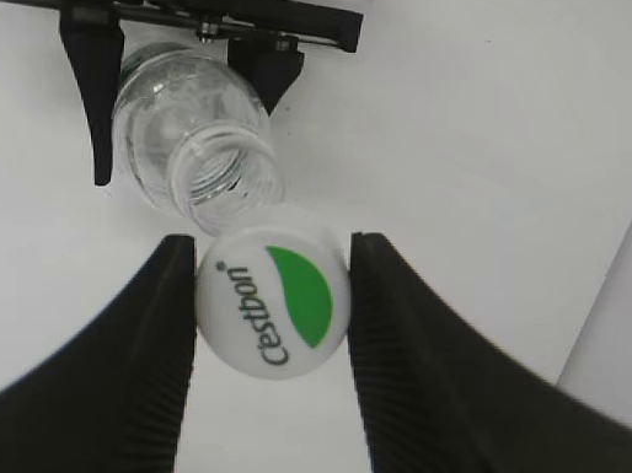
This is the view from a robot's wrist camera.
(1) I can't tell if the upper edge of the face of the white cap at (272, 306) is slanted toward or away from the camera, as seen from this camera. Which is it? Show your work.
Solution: Normal (right, down, forward): (-0.03, 0.38, -0.93)
Result: toward
